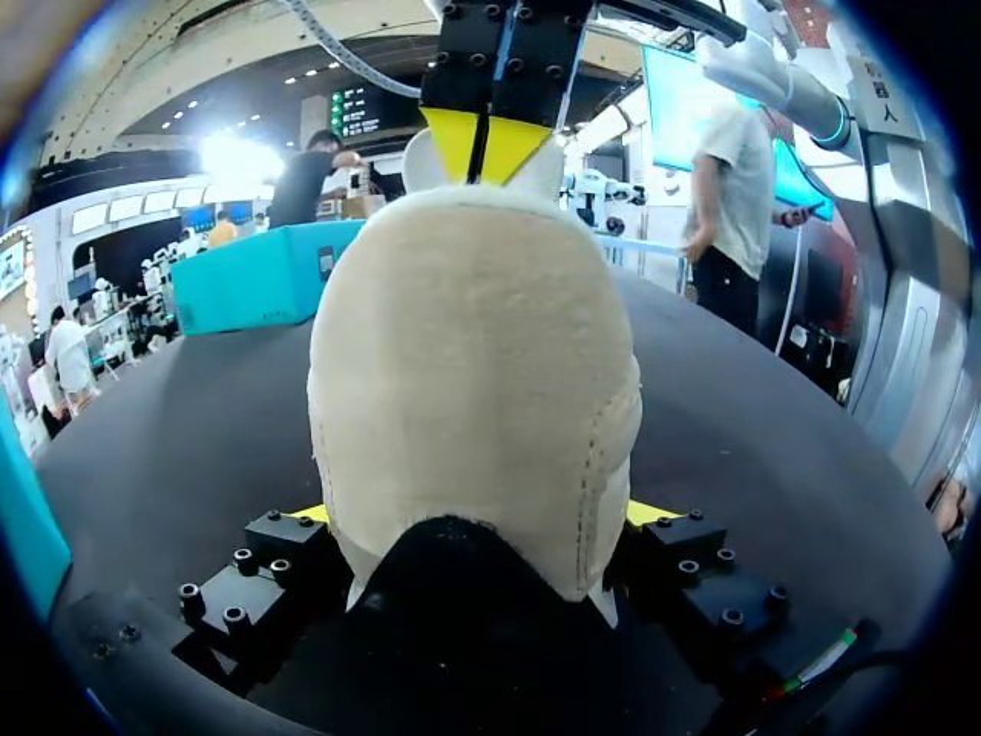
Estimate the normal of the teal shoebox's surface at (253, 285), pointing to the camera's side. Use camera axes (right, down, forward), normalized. [0.01, 0.46, -0.89]
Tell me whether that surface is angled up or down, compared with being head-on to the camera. Down
